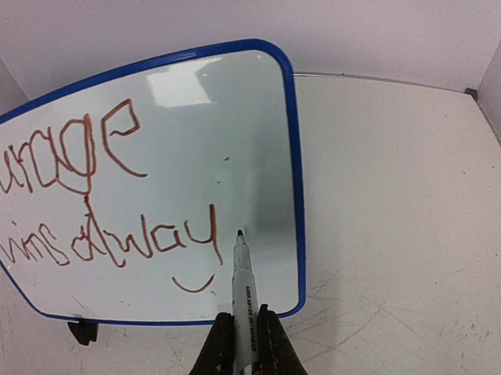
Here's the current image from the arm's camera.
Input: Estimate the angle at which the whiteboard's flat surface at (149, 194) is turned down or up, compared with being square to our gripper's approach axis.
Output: 0 deg
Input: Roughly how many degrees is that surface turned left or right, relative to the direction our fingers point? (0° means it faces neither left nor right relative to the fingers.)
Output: 0 deg
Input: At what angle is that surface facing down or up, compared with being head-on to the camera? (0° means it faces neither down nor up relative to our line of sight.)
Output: 29 deg down
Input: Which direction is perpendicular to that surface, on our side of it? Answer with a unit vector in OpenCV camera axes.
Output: [0.03, 0.45, -0.89]
